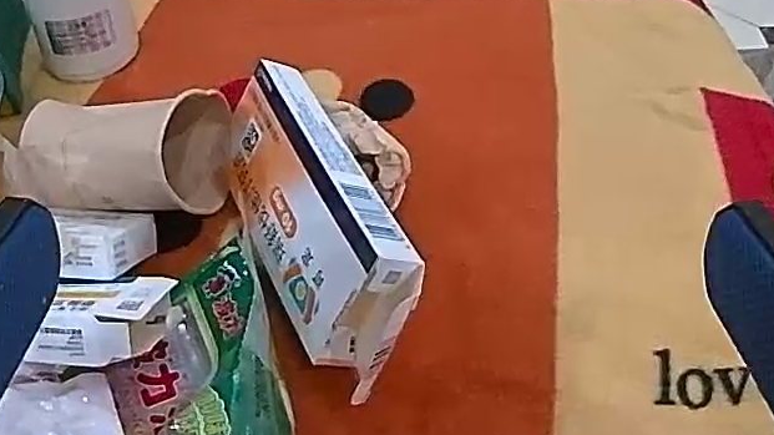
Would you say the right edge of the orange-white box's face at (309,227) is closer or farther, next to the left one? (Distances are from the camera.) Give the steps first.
Normal (right, down, forward): (-0.77, -0.12, -0.62)
Result: Closer
